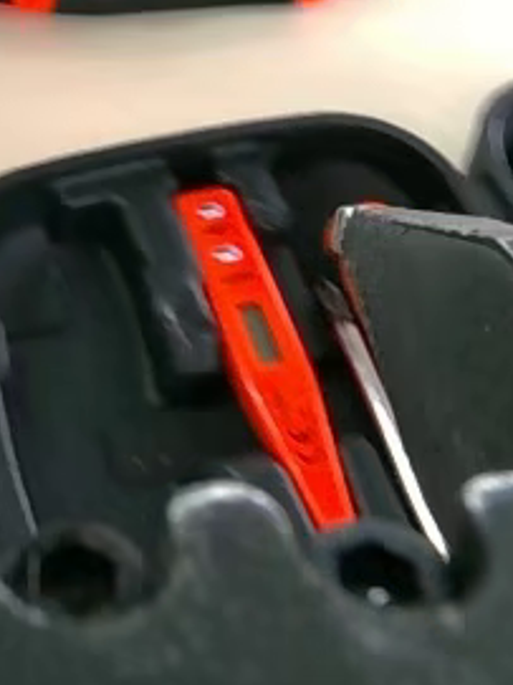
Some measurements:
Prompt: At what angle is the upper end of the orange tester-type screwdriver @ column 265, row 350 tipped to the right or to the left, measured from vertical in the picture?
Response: 21° left

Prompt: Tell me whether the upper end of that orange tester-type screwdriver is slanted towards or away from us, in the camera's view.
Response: away

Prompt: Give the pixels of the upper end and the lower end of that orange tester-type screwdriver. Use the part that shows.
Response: column 201, row 186 and column 333, row 526

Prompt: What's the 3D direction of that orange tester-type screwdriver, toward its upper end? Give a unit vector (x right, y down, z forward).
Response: [-0.32, -0.88, 0.36]

